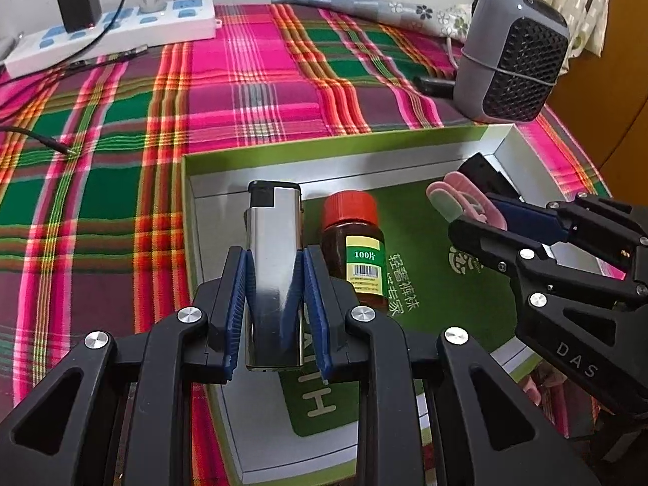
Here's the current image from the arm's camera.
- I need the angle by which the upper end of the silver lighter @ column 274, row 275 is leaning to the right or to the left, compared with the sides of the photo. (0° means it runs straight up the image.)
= 0°
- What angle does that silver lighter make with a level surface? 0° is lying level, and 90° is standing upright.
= 15°
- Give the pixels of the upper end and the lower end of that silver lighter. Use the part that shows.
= column 273, row 180 and column 274, row 370
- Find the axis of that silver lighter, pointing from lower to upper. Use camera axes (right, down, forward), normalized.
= (-0.06, -0.98, 0.20)
